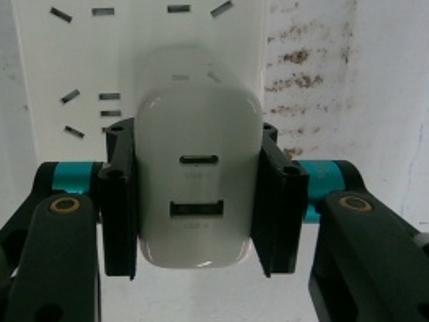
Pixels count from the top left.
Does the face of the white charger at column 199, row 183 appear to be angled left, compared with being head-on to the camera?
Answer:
Nope
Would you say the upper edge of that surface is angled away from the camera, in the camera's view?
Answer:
Nope
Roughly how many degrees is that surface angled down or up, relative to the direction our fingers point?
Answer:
2° down
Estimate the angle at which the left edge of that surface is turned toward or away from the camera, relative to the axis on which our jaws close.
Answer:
2° toward the camera
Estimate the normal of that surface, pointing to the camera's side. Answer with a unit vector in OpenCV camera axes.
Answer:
[0.20, 0.41, -0.89]
